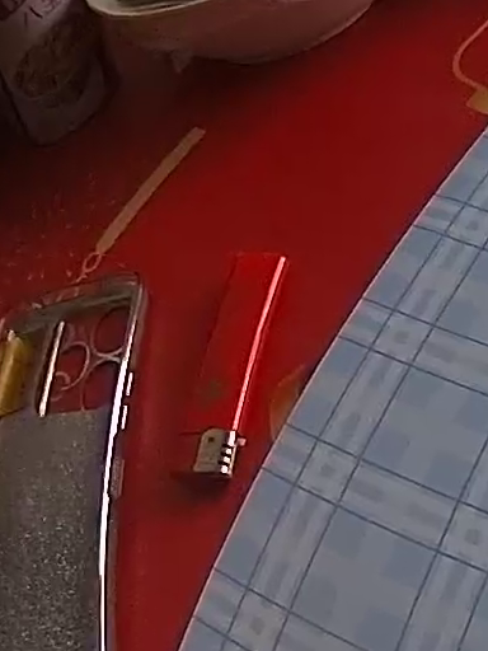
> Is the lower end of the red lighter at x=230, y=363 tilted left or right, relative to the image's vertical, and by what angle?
Left by 15°
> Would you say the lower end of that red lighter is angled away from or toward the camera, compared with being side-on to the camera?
Toward
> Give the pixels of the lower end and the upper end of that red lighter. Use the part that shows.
x=204, y=480 and x=265, y=249
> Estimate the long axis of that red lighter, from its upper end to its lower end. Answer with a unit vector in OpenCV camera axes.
[-0.26, 0.81, -0.52]
